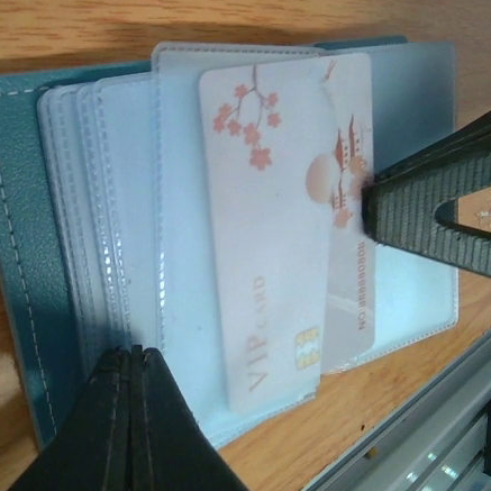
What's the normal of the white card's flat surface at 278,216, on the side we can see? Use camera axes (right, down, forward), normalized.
[0.65, 0.21, -0.73]
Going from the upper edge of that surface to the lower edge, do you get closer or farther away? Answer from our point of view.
farther away
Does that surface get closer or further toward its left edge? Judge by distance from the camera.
closer
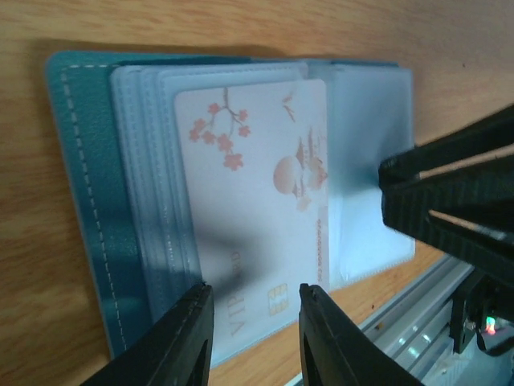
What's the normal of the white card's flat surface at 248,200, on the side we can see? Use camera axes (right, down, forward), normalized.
[0.58, 0.20, -0.79]
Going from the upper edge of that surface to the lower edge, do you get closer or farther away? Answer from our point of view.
farther away
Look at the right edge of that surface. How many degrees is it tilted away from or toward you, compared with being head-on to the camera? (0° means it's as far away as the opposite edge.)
away by 35°
